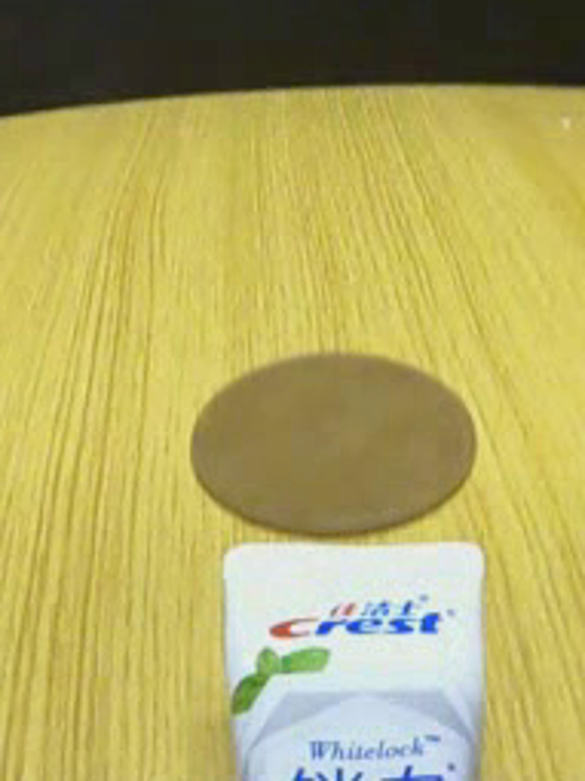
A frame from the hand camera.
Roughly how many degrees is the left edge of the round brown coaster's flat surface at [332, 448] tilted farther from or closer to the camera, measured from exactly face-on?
farther by 2 degrees

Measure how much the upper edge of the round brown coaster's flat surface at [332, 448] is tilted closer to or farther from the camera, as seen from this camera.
farther by 47 degrees

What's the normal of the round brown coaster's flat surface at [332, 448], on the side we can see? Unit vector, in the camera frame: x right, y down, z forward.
x=-0.05, y=-0.78, z=-0.63

